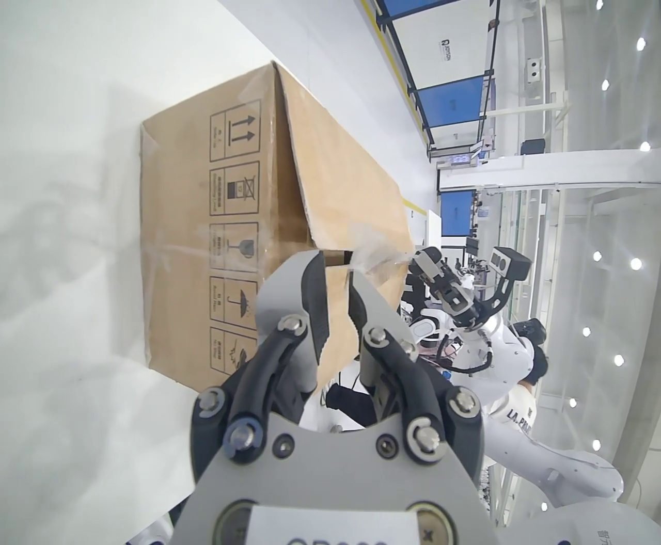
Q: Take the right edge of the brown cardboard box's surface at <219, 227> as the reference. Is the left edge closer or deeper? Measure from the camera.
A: Deeper.
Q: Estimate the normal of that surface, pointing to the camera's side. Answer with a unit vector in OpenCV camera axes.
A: (-0.48, 0.08, -0.88)
